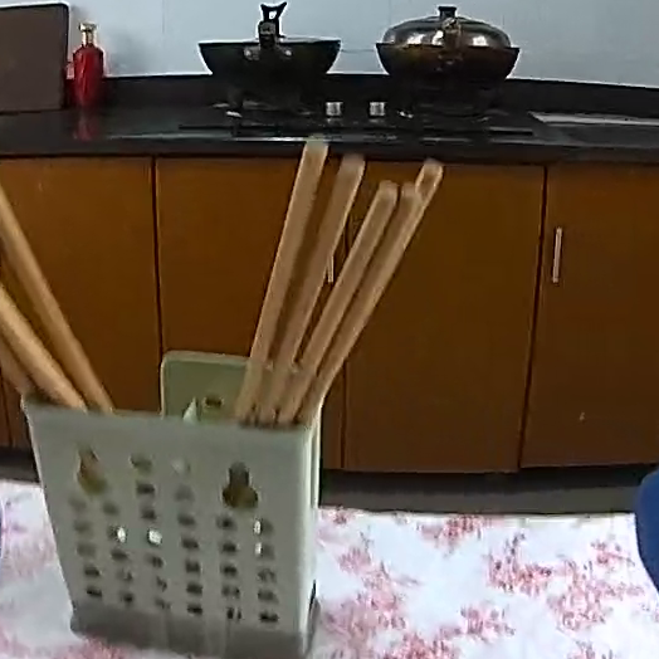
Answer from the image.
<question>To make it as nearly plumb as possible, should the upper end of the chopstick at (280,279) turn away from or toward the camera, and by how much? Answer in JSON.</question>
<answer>{"turn": "away", "degrees": 27}</answer>
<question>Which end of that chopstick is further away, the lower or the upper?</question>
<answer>Lower</answer>
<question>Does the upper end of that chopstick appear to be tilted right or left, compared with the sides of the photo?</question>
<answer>Right</answer>
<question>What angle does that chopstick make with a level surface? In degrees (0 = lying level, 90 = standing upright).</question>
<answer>61°</answer>
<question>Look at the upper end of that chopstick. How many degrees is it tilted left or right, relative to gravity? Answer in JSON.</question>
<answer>{"direction": "right", "degrees": 12}</answer>
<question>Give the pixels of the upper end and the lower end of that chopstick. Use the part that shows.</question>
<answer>(320,136) and (241,422)</answer>
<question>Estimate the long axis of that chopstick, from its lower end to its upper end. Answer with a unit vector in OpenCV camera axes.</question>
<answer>(0.24, -0.68, -0.70)</answer>
